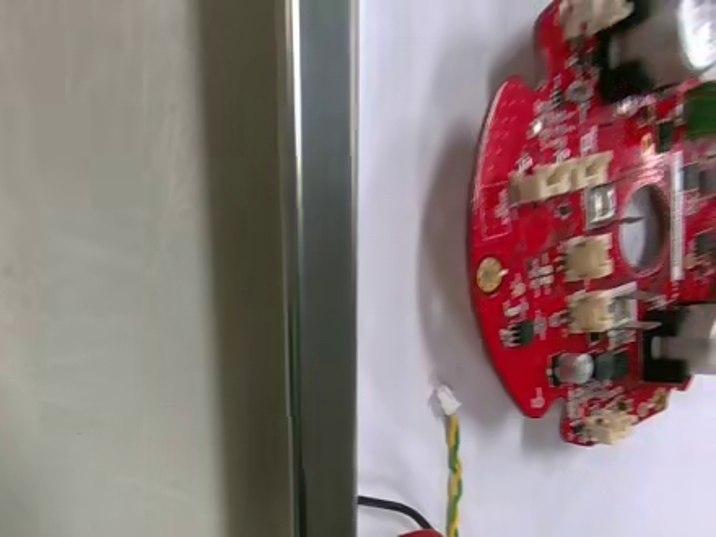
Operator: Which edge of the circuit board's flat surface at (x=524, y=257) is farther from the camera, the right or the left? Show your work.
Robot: Normal (right, down, forward): x=0.37, y=-0.04, z=-0.93
Result: the right edge
